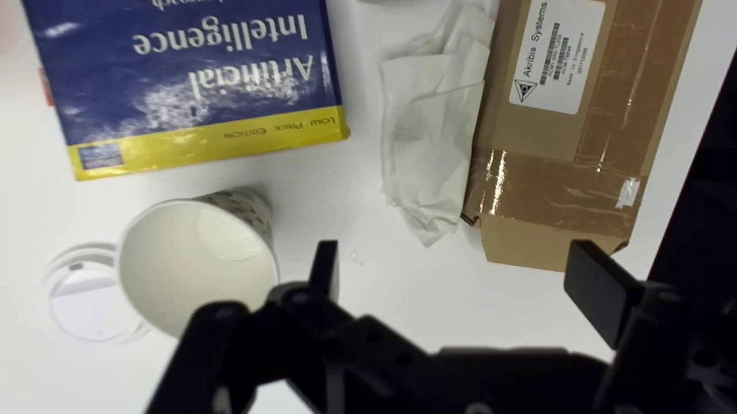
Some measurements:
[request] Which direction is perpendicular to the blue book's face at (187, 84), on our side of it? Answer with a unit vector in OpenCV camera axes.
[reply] x=0.14, y=0.21, z=-0.97
